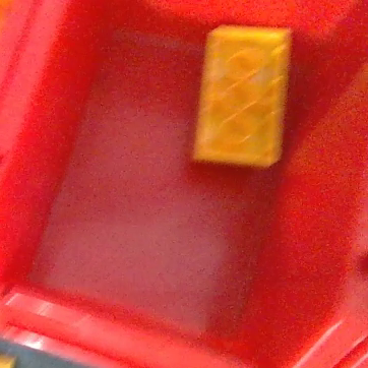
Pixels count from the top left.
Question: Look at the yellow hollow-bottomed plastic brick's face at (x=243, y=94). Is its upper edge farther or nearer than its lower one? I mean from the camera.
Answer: Farther.

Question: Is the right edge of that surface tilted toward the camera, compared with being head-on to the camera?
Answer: No.

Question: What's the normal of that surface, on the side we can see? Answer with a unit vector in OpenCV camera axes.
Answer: x=0.13, y=-0.35, z=-0.93

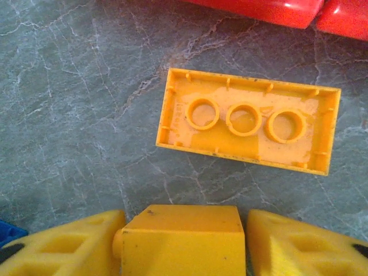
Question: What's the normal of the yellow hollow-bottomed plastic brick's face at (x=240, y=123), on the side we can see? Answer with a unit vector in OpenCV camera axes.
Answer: x=-0.18, y=0.00, z=-0.98

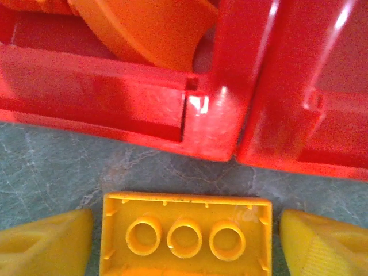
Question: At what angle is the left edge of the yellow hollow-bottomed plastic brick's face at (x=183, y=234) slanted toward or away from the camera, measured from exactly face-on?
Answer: 5 deg away from the camera.

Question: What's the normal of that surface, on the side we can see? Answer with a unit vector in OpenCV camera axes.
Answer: x=-0.09, y=-0.06, z=-0.99

